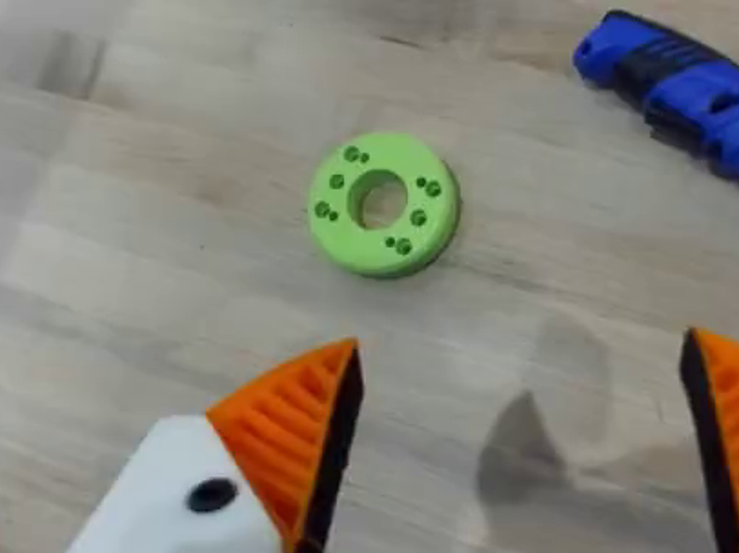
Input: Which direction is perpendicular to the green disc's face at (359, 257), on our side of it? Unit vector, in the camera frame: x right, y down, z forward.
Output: [-0.34, -0.24, -0.91]
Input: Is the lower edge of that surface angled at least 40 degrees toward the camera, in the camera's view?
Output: no
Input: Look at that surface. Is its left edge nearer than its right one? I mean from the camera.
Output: no
